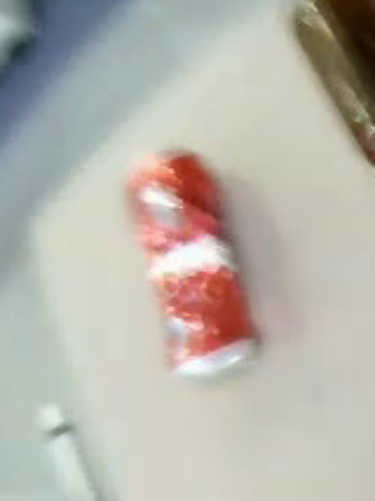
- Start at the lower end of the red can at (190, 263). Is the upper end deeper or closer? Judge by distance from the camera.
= deeper
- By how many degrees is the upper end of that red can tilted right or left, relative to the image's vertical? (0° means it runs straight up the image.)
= left by 14 deg
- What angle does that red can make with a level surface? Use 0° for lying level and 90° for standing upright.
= 1 deg
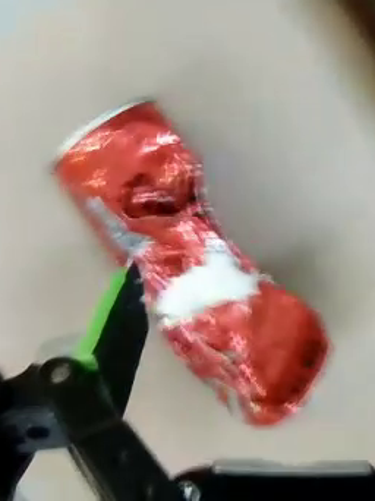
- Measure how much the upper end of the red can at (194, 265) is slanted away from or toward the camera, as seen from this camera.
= toward by 8 deg
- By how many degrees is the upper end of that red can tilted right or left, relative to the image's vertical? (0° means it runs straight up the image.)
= left by 35 deg
